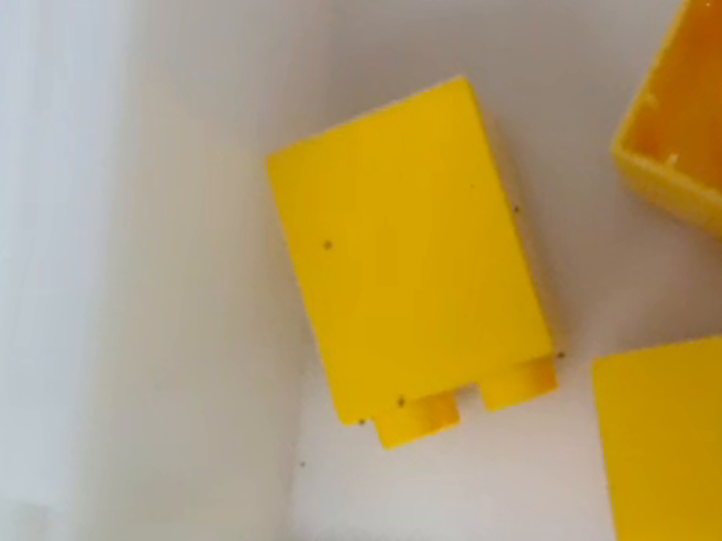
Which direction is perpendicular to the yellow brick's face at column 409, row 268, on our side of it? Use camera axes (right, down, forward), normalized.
[-0.24, -0.05, -0.97]

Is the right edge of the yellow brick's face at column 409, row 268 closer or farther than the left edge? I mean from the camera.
closer

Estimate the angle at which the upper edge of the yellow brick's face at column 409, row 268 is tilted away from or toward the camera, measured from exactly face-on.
away by 3°

